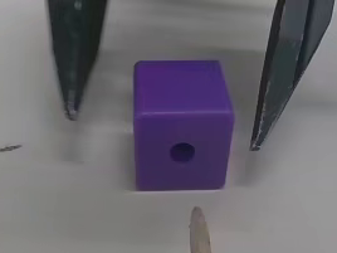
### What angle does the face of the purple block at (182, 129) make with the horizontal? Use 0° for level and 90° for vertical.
88°

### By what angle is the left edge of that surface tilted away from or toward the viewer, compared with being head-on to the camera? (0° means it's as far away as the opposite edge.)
4° toward

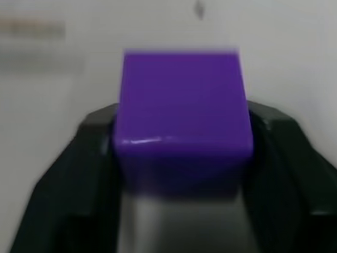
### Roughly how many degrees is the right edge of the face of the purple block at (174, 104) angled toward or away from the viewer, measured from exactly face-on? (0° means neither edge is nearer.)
1° away

